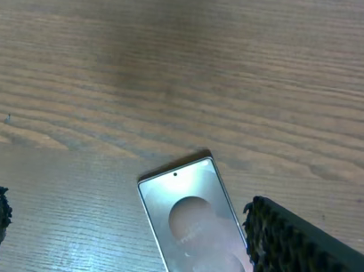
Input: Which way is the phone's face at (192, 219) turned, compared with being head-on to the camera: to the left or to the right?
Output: right
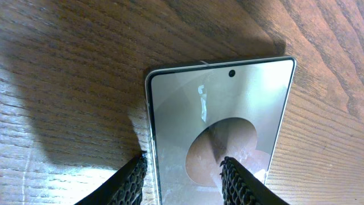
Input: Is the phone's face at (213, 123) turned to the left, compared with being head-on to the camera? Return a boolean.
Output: false
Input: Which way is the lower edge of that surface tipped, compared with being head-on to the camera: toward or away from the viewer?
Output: away
